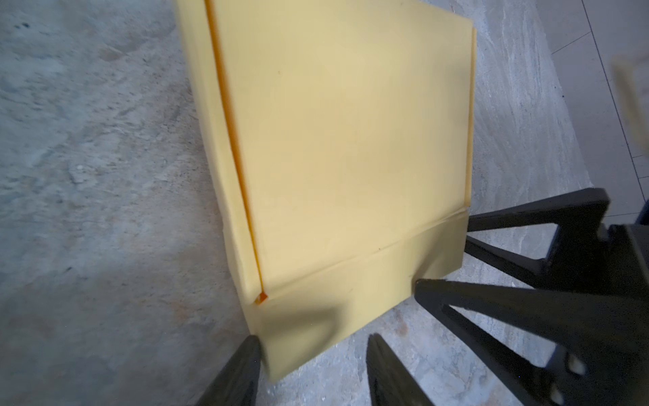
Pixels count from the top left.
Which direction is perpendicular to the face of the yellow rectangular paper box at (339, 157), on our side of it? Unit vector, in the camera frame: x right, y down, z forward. [0.55, 0.08, -0.83]
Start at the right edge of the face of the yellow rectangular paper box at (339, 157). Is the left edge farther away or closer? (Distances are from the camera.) closer
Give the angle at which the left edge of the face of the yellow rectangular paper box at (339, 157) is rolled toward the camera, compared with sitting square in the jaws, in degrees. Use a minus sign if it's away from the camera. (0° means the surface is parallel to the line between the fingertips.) 30
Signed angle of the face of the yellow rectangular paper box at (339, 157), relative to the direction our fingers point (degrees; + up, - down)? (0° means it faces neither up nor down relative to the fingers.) 18
